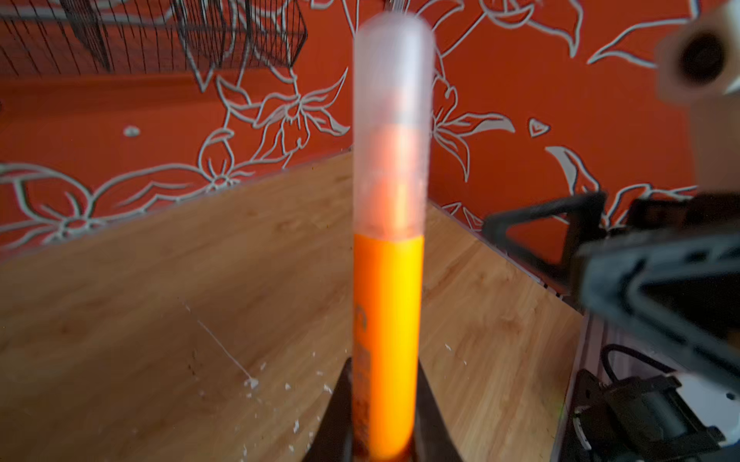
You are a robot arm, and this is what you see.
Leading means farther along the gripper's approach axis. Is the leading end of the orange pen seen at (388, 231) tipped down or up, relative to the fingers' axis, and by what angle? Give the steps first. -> Ends: upper (393, 12); lower (383, 461)
Axis, lower to upper (right, down, forward): x=0.01, y=-0.98, z=-0.22
Fingers: x=0.01, y=-0.47, z=0.88
Result: up by 74 degrees
